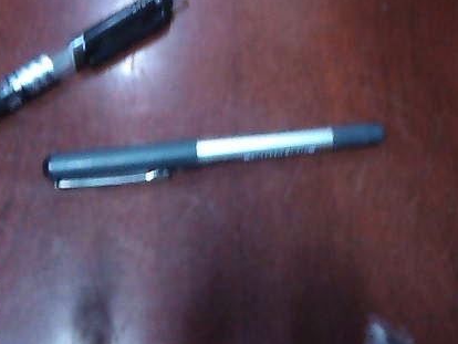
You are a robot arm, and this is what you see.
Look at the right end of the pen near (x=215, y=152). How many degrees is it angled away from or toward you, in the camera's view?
Away by 7°.
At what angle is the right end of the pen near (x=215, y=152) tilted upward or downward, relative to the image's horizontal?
Up by 7°.
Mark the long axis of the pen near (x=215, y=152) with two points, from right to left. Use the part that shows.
(x=384, y=130) and (x=44, y=174)
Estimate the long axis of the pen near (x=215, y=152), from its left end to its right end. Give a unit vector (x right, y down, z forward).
[0.98, -0.13, 0.13]
